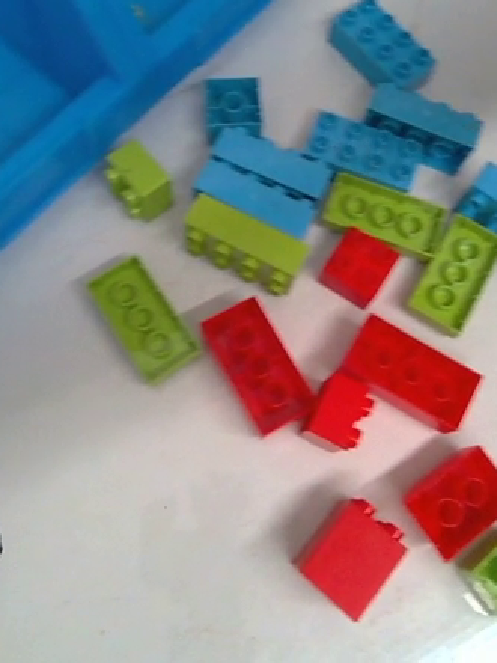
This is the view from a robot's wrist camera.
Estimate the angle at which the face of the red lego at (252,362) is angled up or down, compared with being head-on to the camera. Up by 12 degrees
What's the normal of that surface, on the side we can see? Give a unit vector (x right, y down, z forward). [0.09, -0.26, -0.96]
